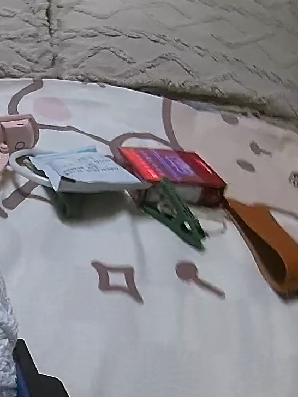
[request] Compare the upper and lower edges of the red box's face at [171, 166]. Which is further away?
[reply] Upper
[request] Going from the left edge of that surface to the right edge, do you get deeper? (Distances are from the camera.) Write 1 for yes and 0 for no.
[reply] 1
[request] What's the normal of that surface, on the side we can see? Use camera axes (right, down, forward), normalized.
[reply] x=0.28, y=-0.83, z=-0.49
